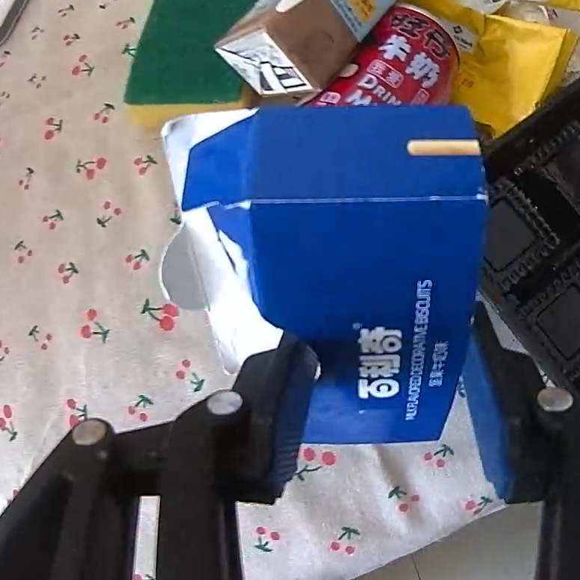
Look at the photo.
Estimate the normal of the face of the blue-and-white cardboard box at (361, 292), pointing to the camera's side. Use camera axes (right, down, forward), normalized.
x=-0.12, y=0.64, z=-0.76
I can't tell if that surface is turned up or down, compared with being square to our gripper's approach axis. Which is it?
Down
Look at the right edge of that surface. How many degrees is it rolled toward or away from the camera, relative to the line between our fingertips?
Away by 3 degrees
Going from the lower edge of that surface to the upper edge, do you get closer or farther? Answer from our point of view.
Closer
